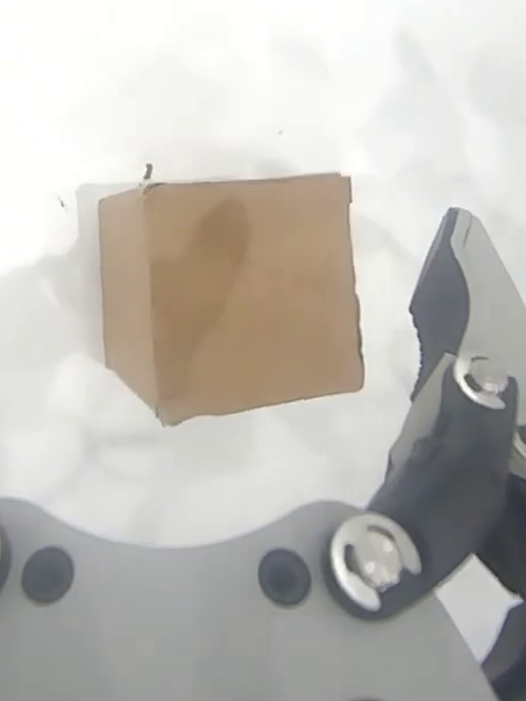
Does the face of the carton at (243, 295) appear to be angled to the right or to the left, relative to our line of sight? Right.
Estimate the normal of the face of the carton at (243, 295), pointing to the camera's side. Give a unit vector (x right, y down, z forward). x=0.45, y=0.18, z=-0.87
